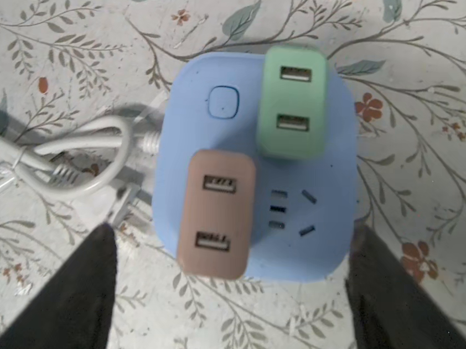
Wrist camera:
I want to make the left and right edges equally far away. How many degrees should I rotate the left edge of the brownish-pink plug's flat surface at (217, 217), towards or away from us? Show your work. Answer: Normal (right, down, forward): x=-0.06, y=-0.01, z=-1.00
Result: turn it towards us by 6 degrees
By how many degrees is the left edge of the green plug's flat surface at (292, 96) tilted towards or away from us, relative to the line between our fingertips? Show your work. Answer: Normal (right, down, forward): x=-0.05, y=0.03, z=-1.00
Line between the fingertips: x=1.00, y=-0.01, z=0.01
Result: away by 3 degrees
